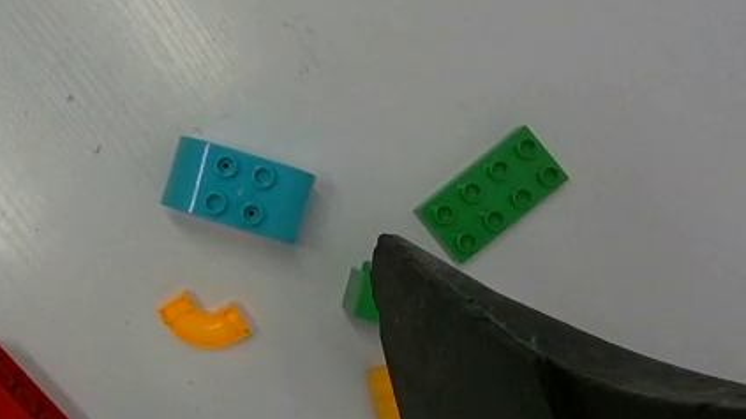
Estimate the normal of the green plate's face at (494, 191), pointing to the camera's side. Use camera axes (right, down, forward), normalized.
x=0.18, y=-0.01, z=-0.98
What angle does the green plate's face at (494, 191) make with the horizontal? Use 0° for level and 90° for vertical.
2°
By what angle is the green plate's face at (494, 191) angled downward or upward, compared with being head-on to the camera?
2° upward
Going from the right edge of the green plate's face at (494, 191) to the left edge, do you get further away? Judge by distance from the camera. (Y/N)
N
